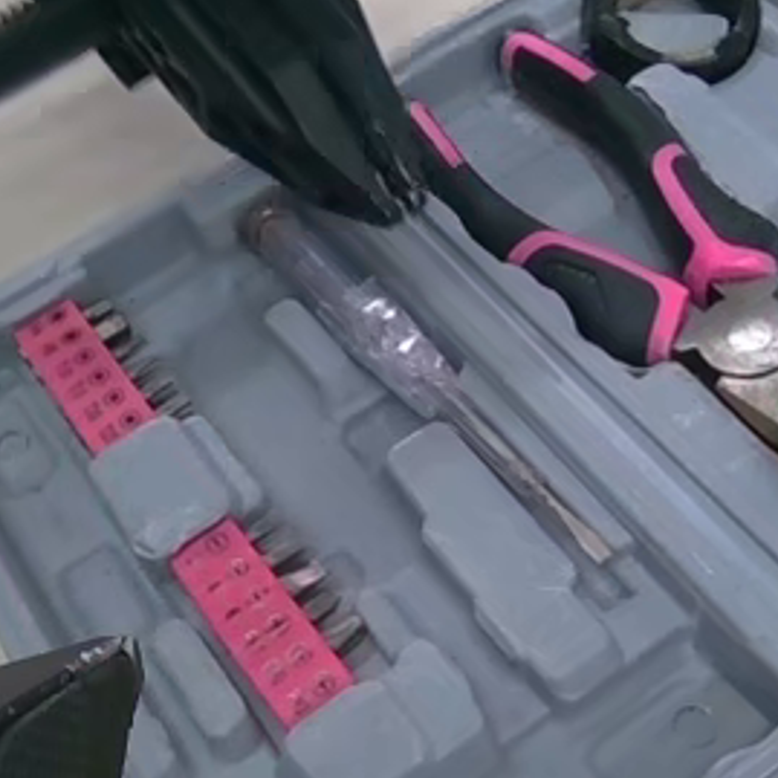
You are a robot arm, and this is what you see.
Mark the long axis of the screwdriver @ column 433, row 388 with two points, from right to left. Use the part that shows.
column 609, row 562 and column 251, row 209
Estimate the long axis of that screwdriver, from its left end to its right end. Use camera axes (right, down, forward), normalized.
[0.60, 0.60, -0.53]
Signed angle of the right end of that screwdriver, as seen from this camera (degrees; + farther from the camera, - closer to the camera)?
-32
